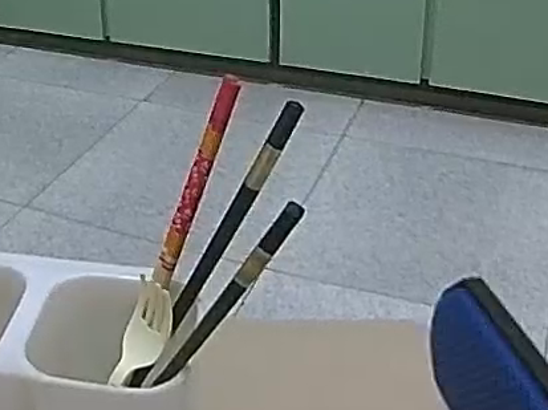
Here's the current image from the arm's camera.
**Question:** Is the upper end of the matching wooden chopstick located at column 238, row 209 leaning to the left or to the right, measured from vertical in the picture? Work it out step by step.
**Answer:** Ends: upper column 298, row 101; lower column 175, row 316
Result: To the right

